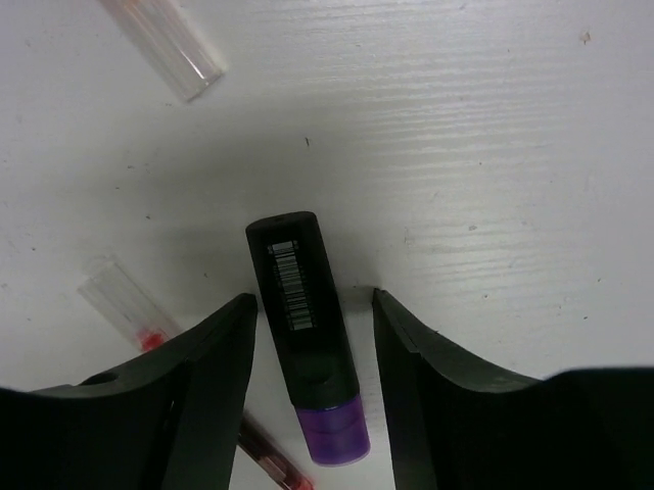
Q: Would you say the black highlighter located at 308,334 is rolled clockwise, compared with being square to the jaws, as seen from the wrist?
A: no
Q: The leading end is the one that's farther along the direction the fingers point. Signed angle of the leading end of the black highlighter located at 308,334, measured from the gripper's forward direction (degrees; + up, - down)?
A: 54
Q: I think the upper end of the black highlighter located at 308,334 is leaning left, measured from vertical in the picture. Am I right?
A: yes
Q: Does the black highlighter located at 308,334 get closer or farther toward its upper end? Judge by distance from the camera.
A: closer
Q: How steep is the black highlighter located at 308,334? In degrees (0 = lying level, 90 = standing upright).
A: 10°
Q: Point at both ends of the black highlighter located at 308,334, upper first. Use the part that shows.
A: 277,215 and 342,465
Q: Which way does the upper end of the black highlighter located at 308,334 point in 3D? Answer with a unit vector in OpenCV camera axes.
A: [-0.22, -0.95, -0.23]
